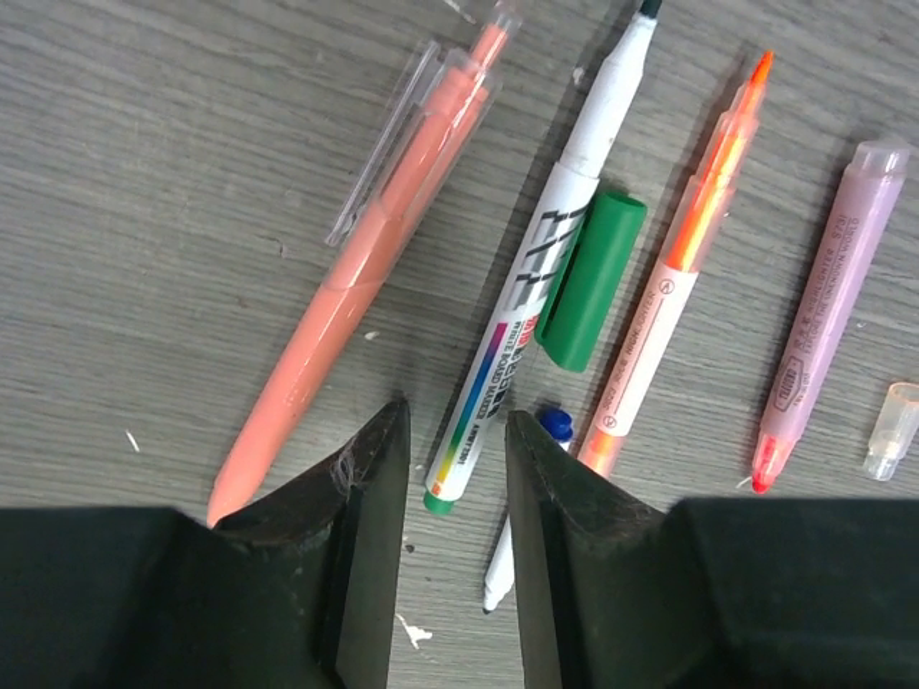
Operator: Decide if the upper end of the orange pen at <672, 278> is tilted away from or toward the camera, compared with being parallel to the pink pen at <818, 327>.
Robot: Away.
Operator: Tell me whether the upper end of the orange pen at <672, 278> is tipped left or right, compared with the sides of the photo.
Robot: Right.
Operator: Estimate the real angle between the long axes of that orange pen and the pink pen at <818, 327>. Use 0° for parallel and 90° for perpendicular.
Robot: 14 deg.
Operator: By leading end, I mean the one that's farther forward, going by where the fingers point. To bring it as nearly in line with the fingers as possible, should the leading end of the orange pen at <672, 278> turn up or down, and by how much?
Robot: Turn it 69 deg down.
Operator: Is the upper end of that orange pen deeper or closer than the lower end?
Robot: Closer.
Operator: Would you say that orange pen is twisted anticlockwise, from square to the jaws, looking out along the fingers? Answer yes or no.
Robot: No.
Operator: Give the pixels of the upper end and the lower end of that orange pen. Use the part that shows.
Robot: <769, 52> and <590, 469>
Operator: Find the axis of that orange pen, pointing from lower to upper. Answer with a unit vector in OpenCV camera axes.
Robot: [0.21, -0.86, -0.47]
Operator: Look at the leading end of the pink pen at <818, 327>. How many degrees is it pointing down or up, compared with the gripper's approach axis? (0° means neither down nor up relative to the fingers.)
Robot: 72 deg up.
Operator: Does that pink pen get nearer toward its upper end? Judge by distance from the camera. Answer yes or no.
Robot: Yes.
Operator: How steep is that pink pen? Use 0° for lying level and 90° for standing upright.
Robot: 1 deg.
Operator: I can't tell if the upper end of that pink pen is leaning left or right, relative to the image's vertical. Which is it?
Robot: Right.
